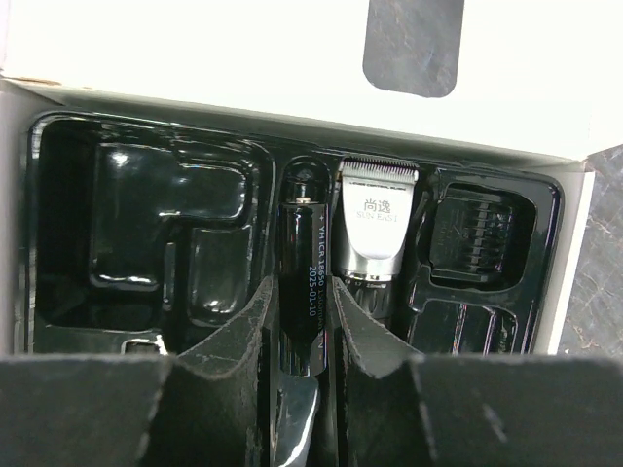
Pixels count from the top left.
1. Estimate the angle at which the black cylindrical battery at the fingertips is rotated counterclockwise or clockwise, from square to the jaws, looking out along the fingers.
2 degrees clockwise
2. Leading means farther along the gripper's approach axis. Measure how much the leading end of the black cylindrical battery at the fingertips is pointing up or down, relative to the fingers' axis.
52 degrees up
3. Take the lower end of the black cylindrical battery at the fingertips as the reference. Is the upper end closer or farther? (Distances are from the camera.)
closer
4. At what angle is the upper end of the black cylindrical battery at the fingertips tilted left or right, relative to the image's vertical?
1 degree right
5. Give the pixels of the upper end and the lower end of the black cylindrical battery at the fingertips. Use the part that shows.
(304, 197) and (302, 375)
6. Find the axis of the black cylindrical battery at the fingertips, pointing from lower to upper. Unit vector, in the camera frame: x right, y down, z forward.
(0.02, -0.98, -0.20)
